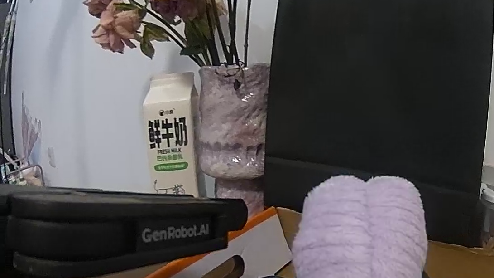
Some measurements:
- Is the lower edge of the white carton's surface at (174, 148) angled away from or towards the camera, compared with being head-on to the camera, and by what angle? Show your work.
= Normal (right, down, forward): x=-0.04, y=0.15, z=-0.99
Result: 11 deg away
